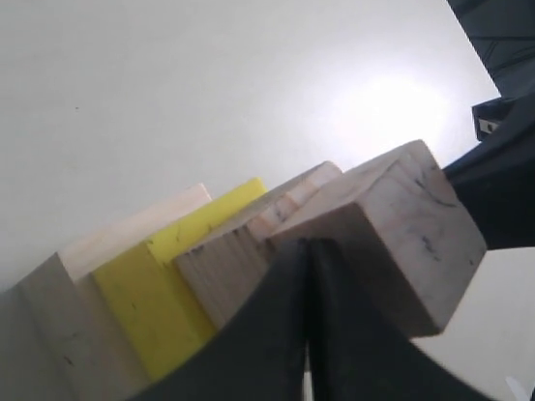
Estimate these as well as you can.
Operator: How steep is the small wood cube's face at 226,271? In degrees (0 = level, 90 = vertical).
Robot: 90 degrees
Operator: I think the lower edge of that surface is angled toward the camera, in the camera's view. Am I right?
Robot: nope
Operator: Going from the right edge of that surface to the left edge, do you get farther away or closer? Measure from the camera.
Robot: farther away
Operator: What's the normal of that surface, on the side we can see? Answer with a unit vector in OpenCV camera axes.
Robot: (-0.63, 0.43, -0.65)
